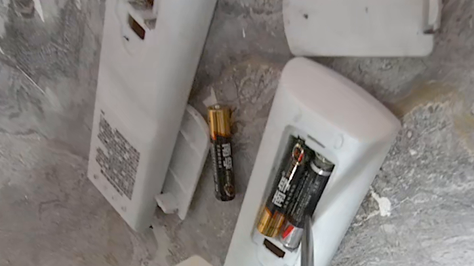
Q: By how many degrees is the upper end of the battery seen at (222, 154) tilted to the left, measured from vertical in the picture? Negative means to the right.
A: 5
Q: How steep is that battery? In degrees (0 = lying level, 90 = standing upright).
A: 1 degree
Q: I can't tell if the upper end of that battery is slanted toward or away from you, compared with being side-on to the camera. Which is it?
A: toward
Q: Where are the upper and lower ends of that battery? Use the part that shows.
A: (218, 105) and (227, 200)
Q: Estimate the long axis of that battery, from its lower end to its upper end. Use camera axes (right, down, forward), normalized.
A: (-0.06, -0.97, -0.25)
